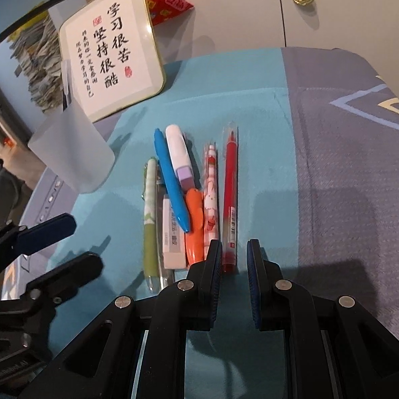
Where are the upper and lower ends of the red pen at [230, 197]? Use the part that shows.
[232, 122] and [228, 272]
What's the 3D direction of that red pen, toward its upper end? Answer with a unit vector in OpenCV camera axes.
x=0.10, y=-0.86, z=0.50
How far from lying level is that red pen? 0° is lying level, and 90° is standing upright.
0°
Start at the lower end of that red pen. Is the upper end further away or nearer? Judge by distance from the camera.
further away
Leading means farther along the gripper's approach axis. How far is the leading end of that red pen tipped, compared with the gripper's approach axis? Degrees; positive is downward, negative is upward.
-43
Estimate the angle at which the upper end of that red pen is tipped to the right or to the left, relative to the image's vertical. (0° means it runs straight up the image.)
2° right
